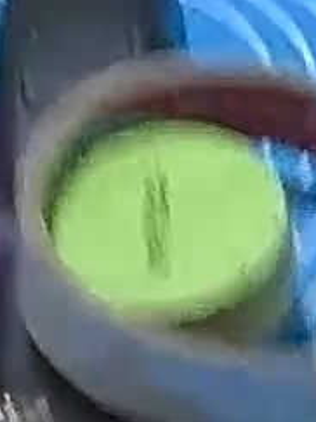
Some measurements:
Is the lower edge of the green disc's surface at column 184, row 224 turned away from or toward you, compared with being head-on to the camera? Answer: toward
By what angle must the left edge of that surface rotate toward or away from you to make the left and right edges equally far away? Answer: turn it 2 deg away from me
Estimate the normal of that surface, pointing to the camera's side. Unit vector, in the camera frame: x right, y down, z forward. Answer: (0.01, -0.68, -0.73)
